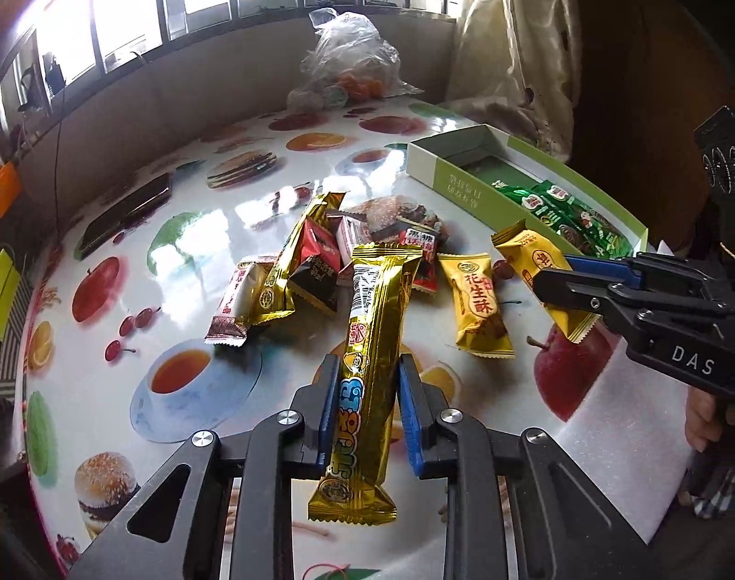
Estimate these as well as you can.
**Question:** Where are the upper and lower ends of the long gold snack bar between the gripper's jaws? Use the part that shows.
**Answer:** (x=387, y=242) and (x=348, y=525)

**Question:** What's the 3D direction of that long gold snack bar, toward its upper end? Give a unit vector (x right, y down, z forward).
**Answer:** (0.13, -0.88, 0.46)

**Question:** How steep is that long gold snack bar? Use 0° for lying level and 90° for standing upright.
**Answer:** 8 degrees

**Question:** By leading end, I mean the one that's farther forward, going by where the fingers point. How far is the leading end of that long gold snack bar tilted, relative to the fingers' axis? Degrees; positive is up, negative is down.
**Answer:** 47

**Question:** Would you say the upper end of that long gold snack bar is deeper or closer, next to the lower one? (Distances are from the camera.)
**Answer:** Deeper

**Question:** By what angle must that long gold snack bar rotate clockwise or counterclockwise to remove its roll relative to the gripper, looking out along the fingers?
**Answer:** Turn it counterclockwise by 11 degrees

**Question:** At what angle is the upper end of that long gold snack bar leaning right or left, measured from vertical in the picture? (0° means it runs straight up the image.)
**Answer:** Right by 8 degrees

